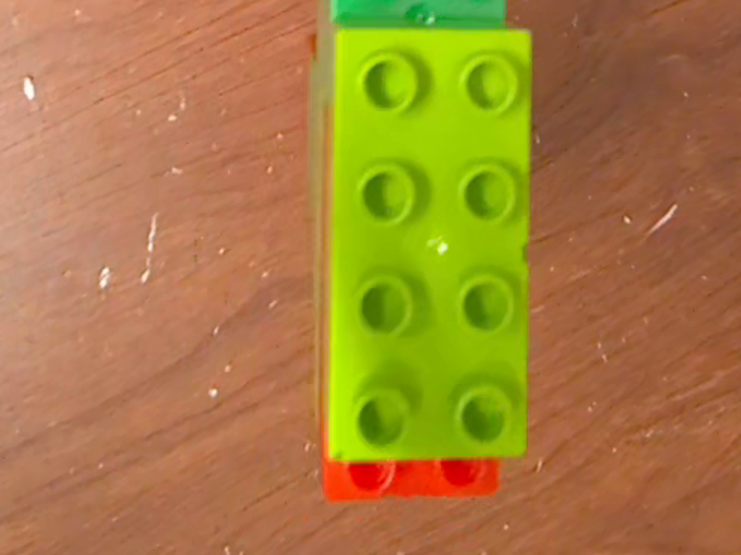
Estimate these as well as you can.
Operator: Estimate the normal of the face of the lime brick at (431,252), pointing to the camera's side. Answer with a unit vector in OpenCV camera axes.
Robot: (0.09, 0.28, -0.96)
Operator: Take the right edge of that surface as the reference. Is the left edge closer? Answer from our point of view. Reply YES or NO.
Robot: YES
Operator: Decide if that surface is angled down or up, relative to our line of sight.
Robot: Down.
